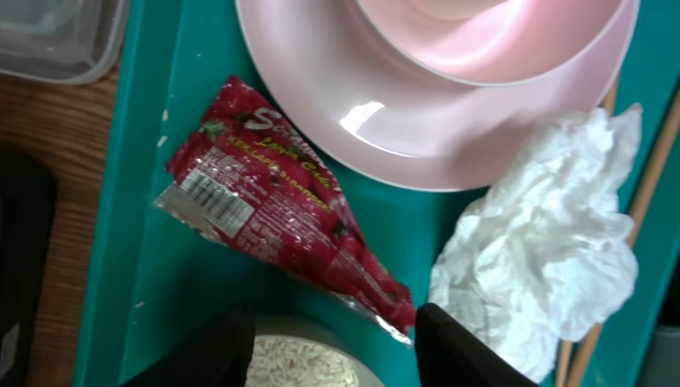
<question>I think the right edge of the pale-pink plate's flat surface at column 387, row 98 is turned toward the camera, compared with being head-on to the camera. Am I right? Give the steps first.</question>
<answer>Normal (right, down, forward): x=0.18, y=0.15, z=-0.97
Result: nope</answer>
